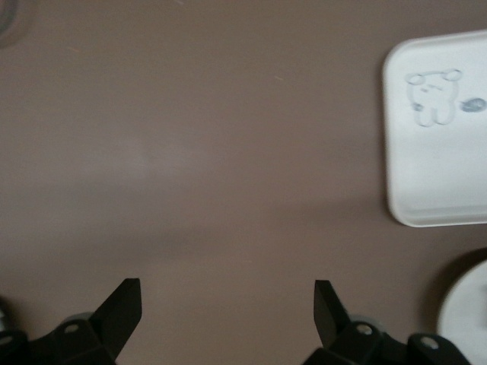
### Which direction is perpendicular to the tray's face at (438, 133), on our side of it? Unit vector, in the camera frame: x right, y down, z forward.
(-0.12, 0.11, -0.99)

